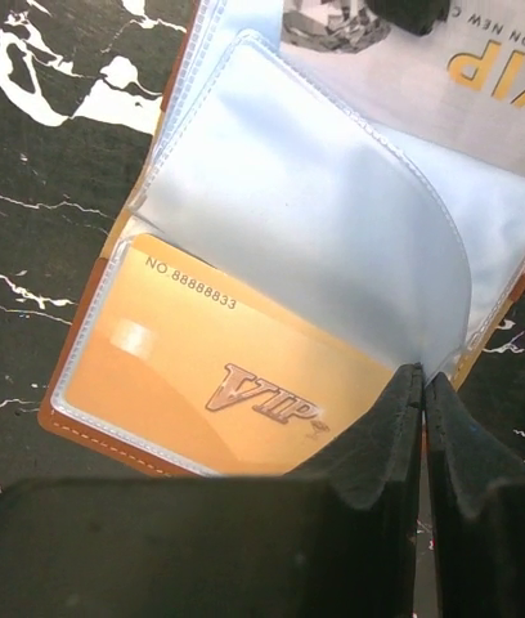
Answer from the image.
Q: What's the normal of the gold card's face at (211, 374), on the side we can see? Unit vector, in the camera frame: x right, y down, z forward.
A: [-0.26, 0.31, -0.92]
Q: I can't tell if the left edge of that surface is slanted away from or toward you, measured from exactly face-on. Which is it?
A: Away.
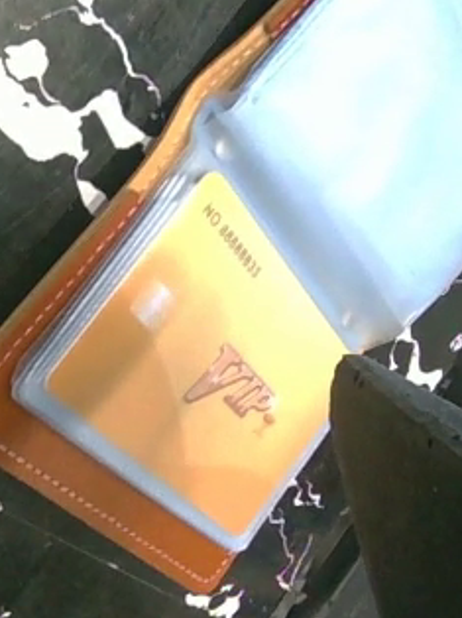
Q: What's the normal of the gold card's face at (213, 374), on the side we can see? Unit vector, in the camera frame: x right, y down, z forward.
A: [0.65, 0.38, -0.66]
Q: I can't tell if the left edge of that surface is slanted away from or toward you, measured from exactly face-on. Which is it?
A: Toward.
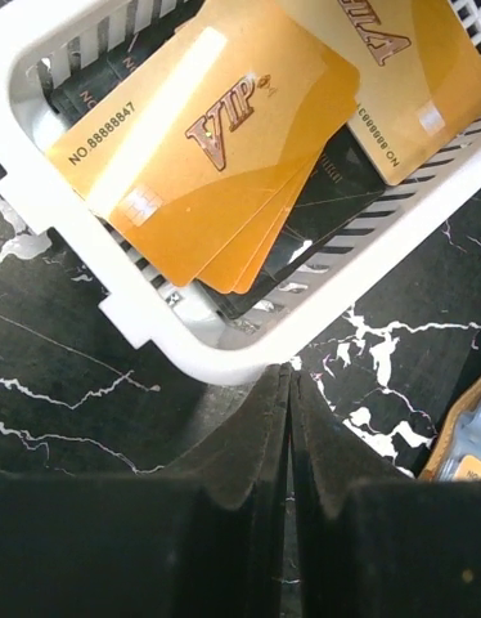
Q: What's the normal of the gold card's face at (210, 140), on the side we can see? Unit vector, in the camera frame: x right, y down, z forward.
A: [0.26, 0.04, -0.97]
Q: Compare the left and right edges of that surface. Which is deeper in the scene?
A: The right edge.
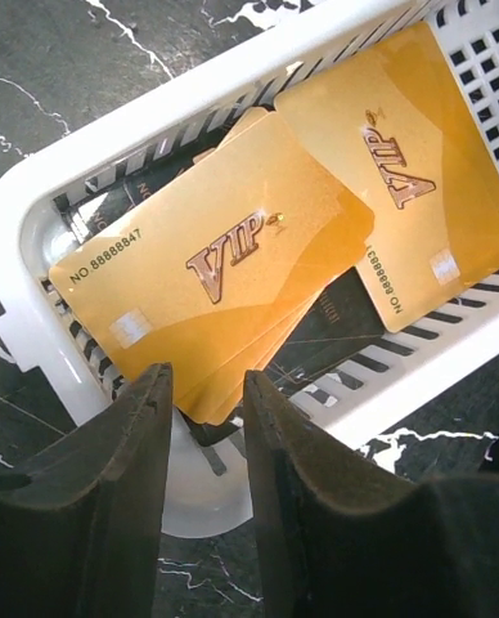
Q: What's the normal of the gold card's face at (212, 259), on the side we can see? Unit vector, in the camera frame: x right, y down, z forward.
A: [0.27, 0.05, -0.96]
